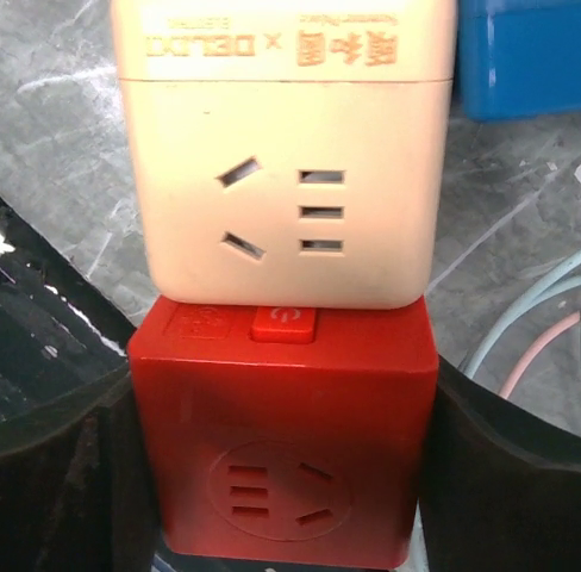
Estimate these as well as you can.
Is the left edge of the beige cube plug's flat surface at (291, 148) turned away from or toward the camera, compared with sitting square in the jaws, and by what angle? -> 3° away from the camera
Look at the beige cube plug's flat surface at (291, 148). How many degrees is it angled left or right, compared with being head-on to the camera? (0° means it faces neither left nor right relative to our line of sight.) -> 6° left
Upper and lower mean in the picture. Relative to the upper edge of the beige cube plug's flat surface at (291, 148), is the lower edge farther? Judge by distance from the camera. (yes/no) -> Yes
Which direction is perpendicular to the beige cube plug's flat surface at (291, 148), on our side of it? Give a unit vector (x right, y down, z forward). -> x=-0.09, y=0.46, z=-0.88
